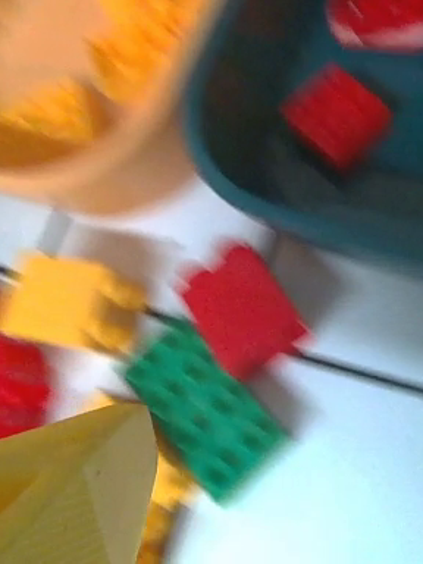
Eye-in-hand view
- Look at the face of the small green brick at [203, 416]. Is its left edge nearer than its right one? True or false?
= False
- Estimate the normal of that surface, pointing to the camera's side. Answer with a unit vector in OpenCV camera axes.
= [-0.31, -0.27, -0.91]
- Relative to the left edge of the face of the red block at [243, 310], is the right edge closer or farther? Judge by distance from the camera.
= Closer
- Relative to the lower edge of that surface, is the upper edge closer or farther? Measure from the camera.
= Farther
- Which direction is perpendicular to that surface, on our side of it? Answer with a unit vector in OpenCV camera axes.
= [-0.33, -0.26, -0.91]
